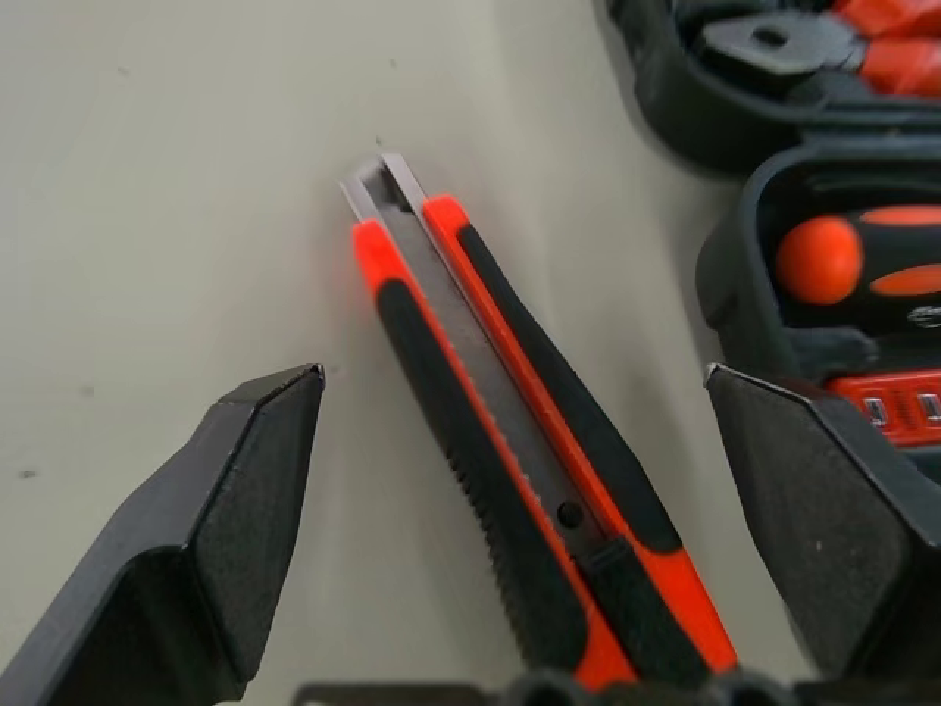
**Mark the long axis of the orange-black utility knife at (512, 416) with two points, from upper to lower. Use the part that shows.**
(357, 169) and (687, 695)

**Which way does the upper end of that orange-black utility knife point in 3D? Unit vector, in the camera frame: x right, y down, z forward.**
(-0.50, -0.80, 0.33)

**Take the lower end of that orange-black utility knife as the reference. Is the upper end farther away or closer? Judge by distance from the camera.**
farther away

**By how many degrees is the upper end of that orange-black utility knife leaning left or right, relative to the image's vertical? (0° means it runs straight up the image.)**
left by 32 degrees

